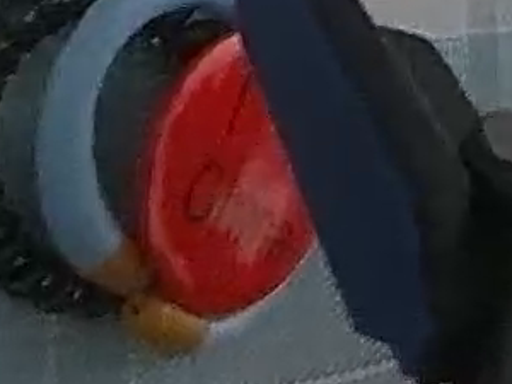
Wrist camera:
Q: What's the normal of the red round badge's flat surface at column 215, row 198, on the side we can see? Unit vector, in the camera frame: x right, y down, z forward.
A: [0.70, 0.19, -0.69]
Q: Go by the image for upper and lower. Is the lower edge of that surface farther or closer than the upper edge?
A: Farther.
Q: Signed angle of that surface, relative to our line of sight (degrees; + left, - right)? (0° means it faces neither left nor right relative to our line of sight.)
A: -43
